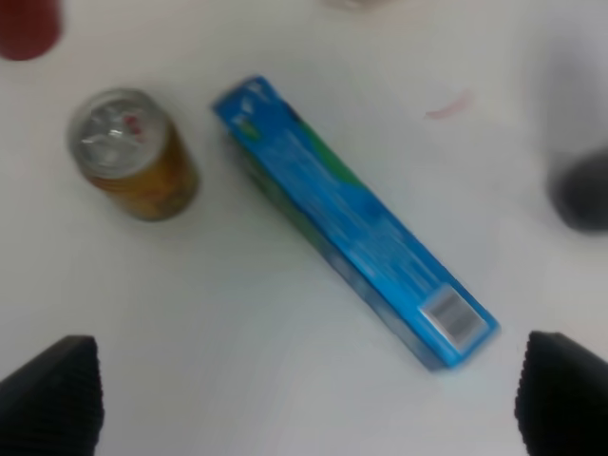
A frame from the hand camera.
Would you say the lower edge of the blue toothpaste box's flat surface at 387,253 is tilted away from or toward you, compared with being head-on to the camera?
toward me
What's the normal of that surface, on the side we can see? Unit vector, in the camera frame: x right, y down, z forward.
x=0.00, y=-0.29, z=-0.96
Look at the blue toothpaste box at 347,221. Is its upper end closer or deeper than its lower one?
deeper
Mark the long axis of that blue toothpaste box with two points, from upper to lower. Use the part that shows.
228,88 and 469,357
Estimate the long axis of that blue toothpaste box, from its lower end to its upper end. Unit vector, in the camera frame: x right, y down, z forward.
x=-0.64, y=-0.74, z=0.21
